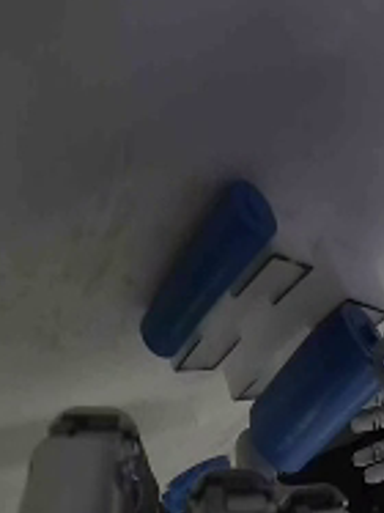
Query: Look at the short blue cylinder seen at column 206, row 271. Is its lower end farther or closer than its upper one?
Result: farther
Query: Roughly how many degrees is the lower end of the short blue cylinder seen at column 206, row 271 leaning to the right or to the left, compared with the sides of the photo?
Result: to the left by 35 degrees
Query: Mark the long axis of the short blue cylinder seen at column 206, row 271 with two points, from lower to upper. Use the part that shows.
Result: column 153, row 351 and column 262, row 195
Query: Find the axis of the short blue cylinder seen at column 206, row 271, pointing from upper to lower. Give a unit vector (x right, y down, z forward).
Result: [-0.51, 0.63, 0.59]
